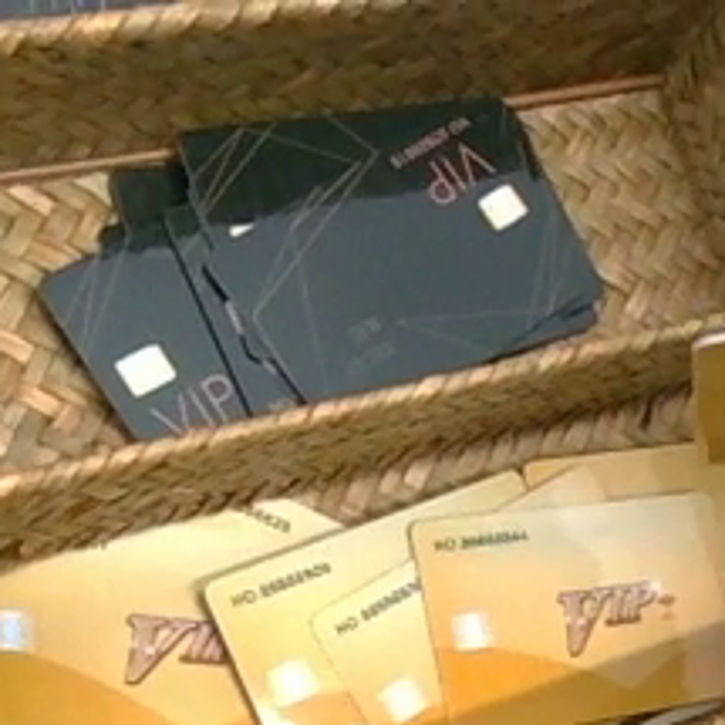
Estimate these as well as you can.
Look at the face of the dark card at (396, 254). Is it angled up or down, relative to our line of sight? up
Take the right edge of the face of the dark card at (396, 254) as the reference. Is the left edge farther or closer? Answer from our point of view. closer
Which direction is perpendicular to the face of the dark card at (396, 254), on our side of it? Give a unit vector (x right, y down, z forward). [0.30, -0.37, -0.88]
